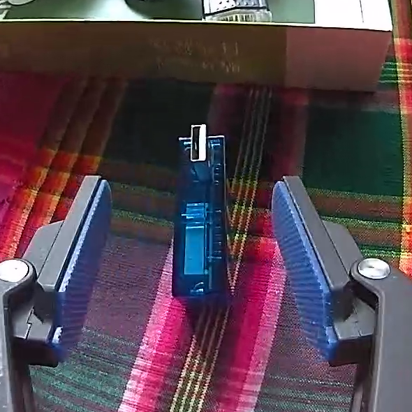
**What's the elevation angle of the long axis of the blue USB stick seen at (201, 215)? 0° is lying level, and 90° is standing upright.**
1 deg

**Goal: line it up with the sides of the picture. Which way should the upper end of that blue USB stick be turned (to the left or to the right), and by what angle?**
Turn it 2 deg to the left

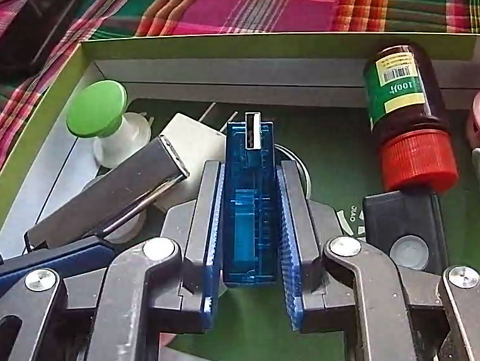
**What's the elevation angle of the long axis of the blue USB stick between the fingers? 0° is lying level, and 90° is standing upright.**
12 deg

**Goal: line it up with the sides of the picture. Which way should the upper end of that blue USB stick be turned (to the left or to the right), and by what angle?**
Turn it 1 deg to the left

